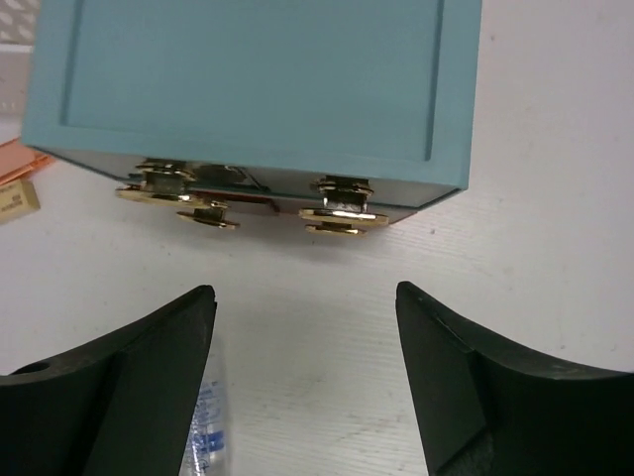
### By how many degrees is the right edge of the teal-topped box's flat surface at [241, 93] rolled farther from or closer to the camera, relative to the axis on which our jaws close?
Farther by 2°

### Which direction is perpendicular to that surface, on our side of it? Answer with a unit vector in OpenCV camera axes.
[0.01, -0.07, -1.00]

